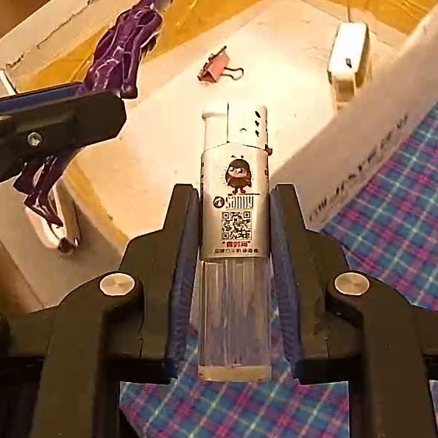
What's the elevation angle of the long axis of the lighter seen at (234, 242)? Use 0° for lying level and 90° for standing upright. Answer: 14°.
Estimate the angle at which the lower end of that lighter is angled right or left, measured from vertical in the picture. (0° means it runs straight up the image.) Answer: 1° left.
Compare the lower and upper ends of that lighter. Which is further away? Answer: Upper.
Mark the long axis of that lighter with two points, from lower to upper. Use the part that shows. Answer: (233, 381) and (236, 102)
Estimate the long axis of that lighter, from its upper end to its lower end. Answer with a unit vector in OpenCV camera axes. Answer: (-0.02, 0.98, -0.20)
